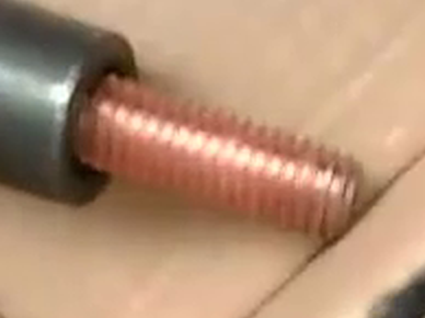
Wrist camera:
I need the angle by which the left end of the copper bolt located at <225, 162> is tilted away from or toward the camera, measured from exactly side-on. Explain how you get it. Ends: left <78, 116>; right <358, 203>
Axis, right to left (right, down, forward): [-0.94, -0.27, 0.19]
Result: 11 degrees away from the camera
